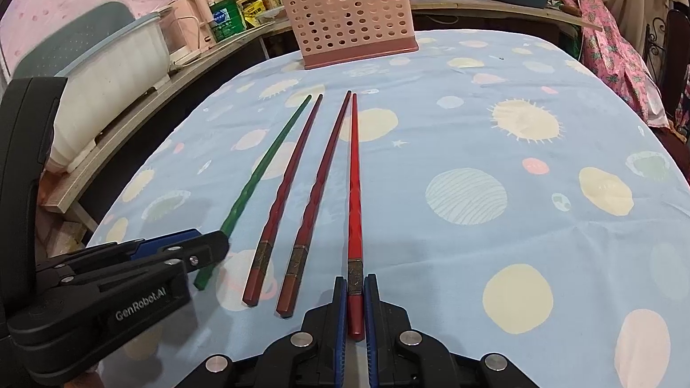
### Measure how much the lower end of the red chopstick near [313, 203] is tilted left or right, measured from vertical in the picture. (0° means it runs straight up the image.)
16° left

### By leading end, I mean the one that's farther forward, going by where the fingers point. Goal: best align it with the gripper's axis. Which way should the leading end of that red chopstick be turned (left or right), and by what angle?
turn it 8° left

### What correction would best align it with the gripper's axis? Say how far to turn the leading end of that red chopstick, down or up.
turn it 35° down

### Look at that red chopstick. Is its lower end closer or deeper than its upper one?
closer

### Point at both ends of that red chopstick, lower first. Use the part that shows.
[283, 317] and [349, 90]

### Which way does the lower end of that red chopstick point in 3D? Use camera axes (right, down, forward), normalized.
(-0.14, 0.70, -0.70)

